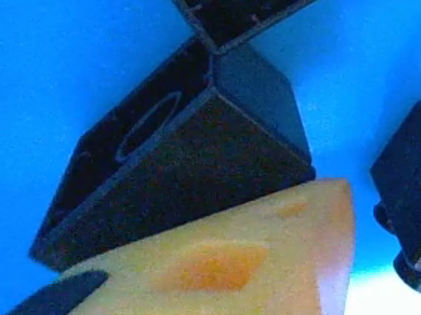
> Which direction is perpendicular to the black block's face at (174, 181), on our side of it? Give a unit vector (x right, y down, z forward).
x=0.01, y=0.48, z=-0.87
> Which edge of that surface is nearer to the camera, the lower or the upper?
Upper
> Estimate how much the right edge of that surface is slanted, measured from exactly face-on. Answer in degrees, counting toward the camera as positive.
2
